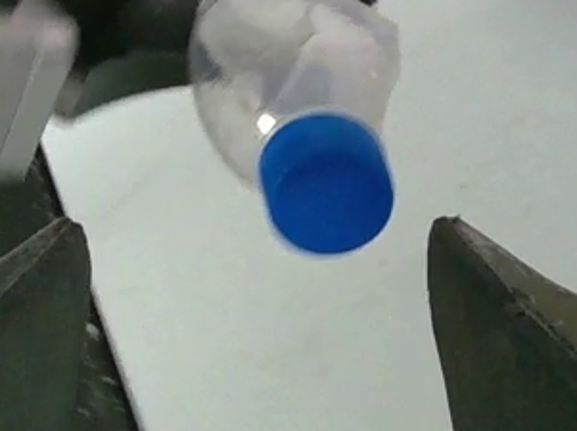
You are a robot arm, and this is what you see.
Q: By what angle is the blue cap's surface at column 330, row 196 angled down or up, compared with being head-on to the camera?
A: Down by 20°.
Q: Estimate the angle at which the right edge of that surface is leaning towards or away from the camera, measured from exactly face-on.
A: Away by 6°.
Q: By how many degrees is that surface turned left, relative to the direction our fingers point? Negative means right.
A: -1
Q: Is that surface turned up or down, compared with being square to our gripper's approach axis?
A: Up.
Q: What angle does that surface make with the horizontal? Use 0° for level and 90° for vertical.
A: 44°.
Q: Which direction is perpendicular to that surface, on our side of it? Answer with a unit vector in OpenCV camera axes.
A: (0.04, 0.37, -0.93)
